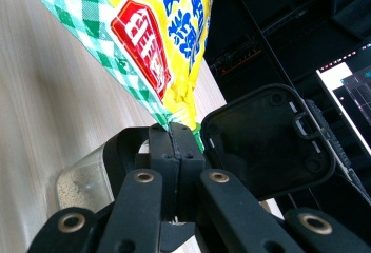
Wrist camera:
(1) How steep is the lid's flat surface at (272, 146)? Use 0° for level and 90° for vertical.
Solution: 80 degrees.
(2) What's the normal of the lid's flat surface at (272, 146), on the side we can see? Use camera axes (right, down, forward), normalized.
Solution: (-0.35, -0.05, -0.93)
